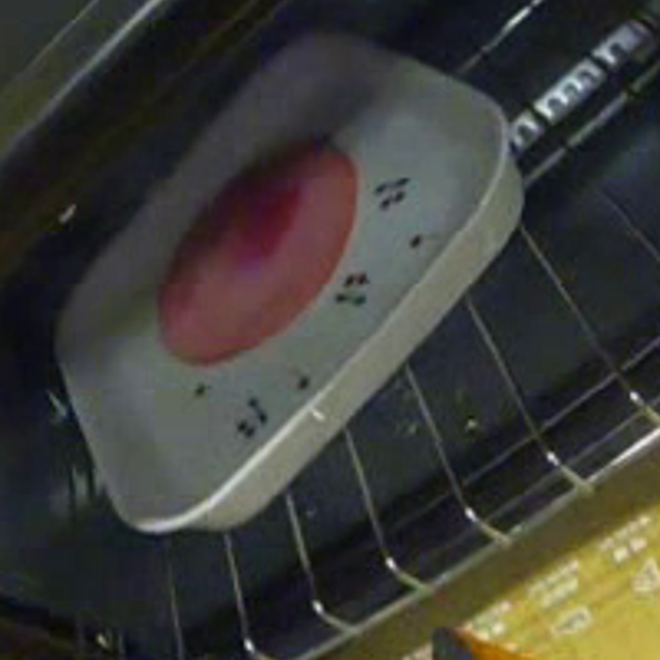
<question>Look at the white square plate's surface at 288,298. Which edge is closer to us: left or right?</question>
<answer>right</answer>
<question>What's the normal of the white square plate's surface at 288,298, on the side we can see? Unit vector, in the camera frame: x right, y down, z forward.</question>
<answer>x=-0.59, y=-0.45, z=-0.67</answer>
